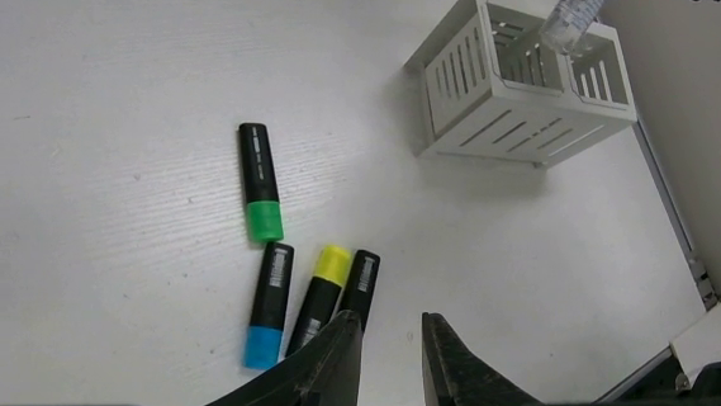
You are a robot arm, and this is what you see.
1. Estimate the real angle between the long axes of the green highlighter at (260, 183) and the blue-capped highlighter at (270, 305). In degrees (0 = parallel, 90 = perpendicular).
16°.
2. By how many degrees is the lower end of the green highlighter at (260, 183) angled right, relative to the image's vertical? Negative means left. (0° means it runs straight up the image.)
6
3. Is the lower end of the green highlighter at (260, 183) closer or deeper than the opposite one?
Closer.
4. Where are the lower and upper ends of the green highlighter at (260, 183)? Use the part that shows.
(266, 242) and (253, 123)
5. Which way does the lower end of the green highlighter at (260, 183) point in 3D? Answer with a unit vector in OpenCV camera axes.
[0.13, 0.95, -0.29]
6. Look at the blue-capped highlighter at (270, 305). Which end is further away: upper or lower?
Upper.
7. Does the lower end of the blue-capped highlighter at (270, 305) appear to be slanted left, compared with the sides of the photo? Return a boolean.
True
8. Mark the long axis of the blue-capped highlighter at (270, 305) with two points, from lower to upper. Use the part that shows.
(259, 369) and (281, 243)
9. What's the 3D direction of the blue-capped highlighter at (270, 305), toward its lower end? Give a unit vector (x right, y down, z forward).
[-0.12, 0.91, -0.40]
